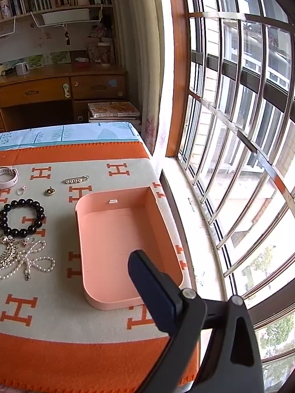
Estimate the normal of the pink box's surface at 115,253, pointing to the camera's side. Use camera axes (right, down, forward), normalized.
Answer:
[0.19, -0.68, -0.70]
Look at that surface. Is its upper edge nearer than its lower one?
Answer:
no
